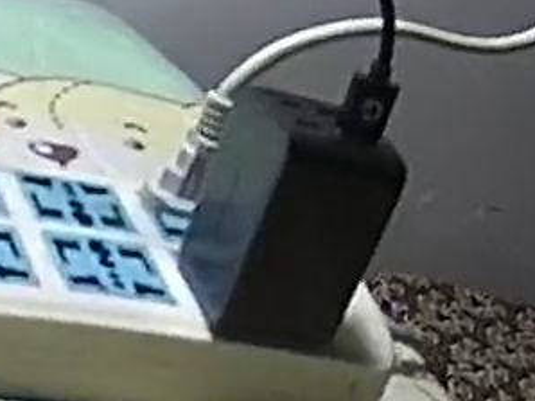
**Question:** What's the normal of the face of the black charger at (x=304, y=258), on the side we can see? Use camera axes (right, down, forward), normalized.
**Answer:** [0.30, 0.51, -0.81]

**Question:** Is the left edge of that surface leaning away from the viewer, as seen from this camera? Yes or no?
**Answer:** no

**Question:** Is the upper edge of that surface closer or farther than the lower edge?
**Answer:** closer

